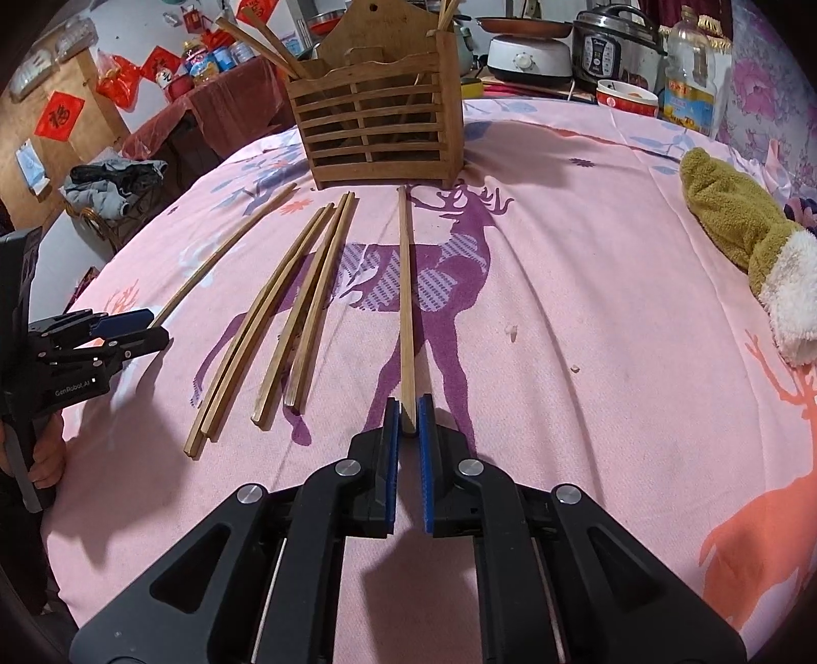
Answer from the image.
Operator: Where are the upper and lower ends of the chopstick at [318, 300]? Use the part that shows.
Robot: [354, 194] and [289, 409]
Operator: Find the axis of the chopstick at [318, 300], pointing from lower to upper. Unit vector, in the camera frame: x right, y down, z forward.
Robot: (0.04, -0.80, 0.60)
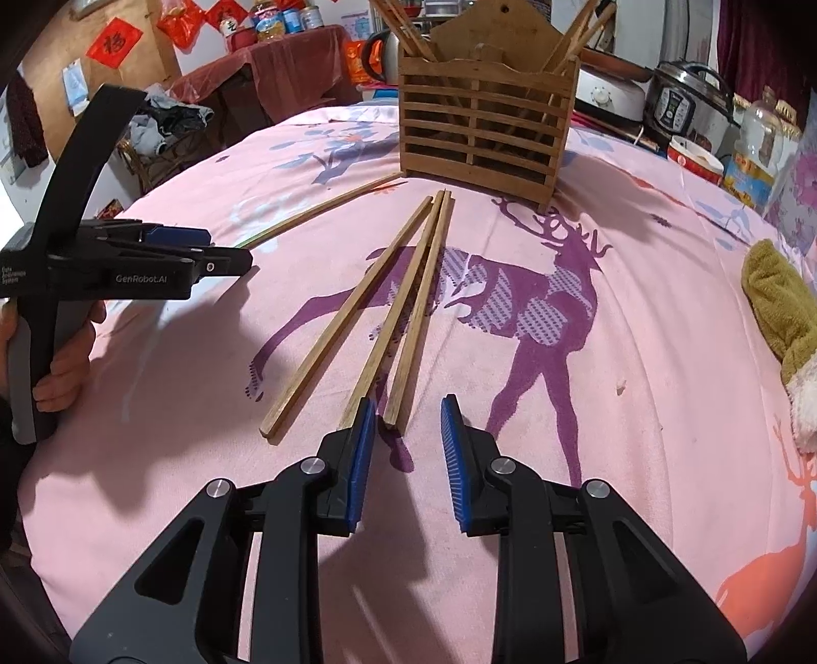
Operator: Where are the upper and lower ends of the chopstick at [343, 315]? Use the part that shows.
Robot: [432, 198] and [263, 438]
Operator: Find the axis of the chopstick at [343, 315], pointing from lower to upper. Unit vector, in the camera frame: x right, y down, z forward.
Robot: (0.38, -0.73, 0.57)
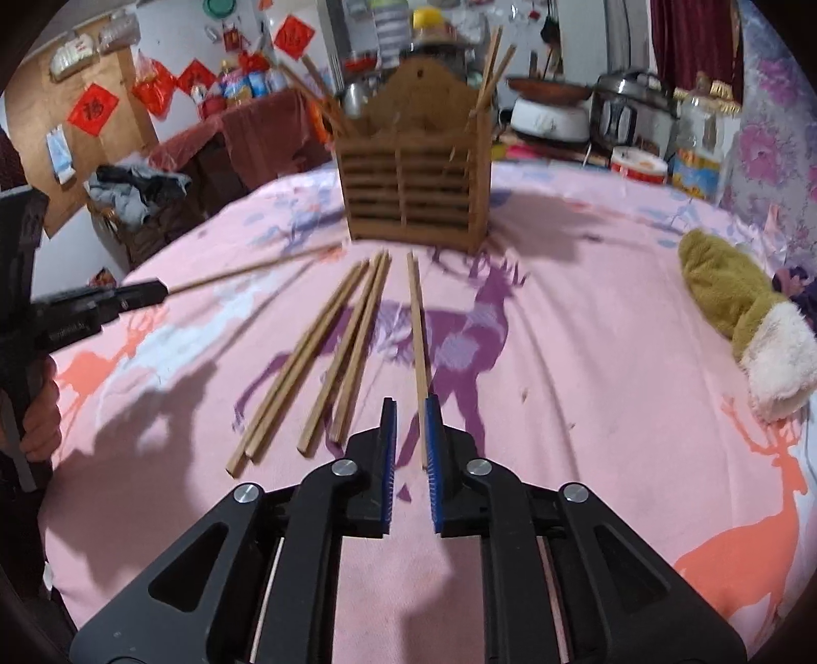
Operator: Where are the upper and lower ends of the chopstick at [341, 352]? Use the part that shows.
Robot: [384, 252] and [302, 454]
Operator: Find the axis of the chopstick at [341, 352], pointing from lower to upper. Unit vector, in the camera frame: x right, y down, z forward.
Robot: (0.16, -0.69, 0.71)
